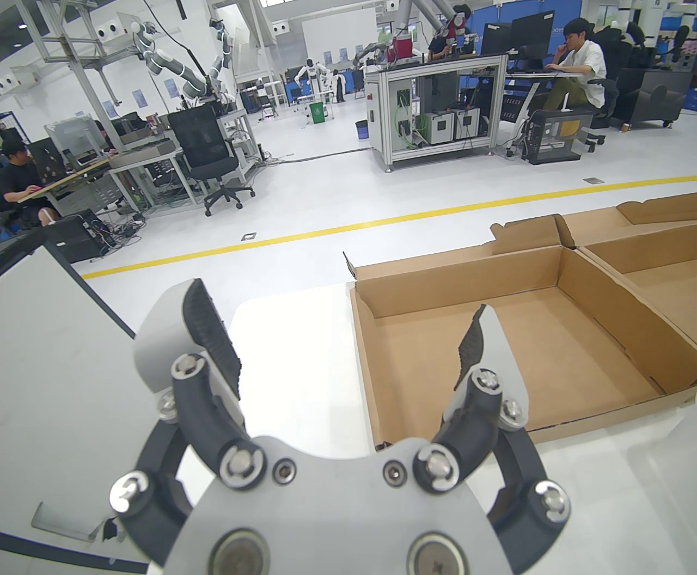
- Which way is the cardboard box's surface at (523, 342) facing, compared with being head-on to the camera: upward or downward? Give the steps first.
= Normal (right, down, forward): (-0.16, -0.77, -0.61)
Result: up
